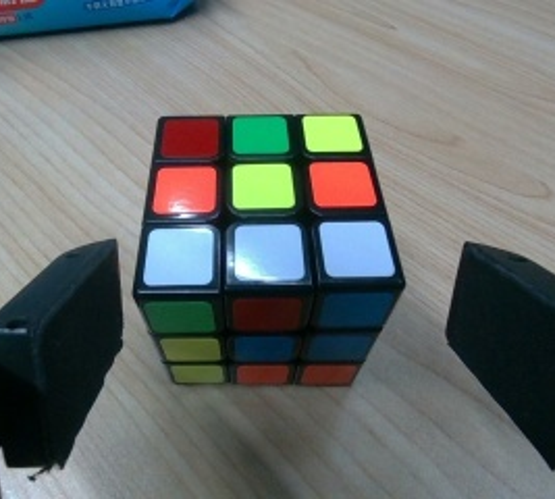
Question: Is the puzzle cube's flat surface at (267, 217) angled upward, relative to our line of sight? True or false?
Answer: true

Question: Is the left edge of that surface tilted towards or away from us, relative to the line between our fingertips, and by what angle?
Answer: away by 2 degrees

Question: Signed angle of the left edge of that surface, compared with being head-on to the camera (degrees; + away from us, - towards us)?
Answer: -1

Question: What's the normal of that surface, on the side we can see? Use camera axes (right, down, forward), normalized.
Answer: [0.04, -0.53, -0.85]

